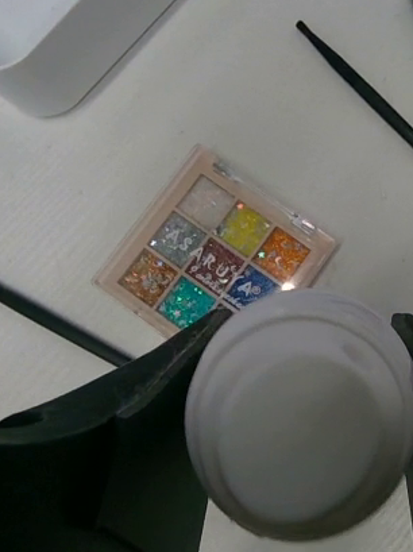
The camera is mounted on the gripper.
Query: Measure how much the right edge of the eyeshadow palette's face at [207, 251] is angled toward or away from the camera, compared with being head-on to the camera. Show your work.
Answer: Normal (right, down, forward): (-0.22, -0.11, -0.97)
Result: 13° toward the camera
